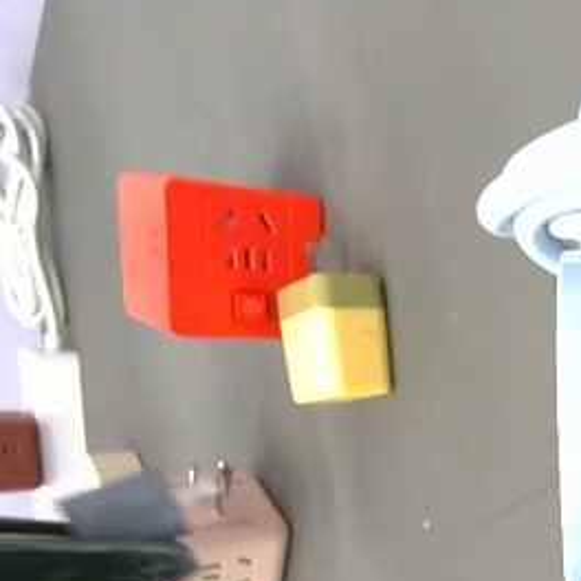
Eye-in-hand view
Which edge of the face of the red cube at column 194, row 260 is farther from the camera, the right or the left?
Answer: Right
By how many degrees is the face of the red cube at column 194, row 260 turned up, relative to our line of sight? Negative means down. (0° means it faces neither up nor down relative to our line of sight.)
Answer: -3
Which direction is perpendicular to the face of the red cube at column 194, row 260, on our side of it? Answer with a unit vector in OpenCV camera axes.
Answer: [0.35, 0.08, -0.93]
